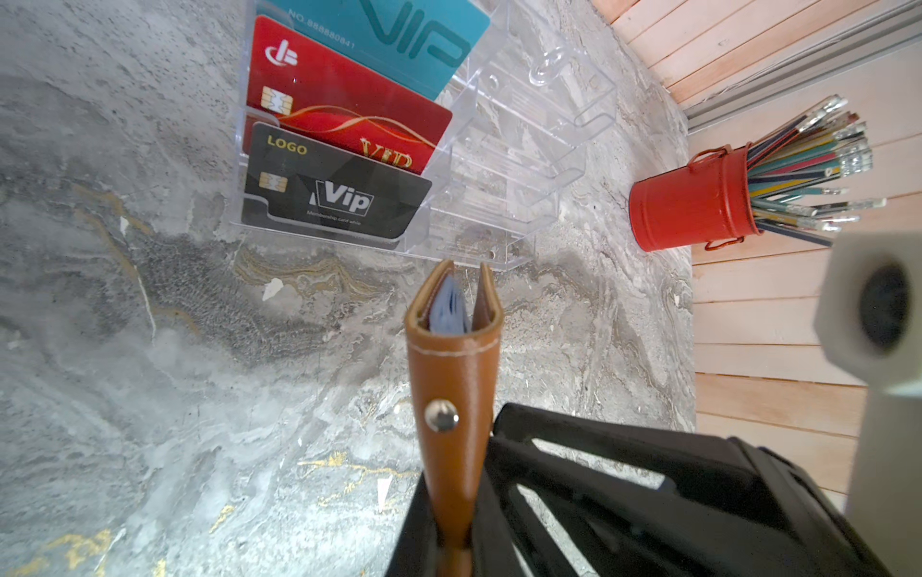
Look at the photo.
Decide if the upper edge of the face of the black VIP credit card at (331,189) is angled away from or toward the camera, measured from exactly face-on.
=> Toward
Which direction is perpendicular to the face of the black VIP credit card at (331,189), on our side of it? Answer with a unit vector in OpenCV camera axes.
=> x=0.30, y=0.82, z=-0.49
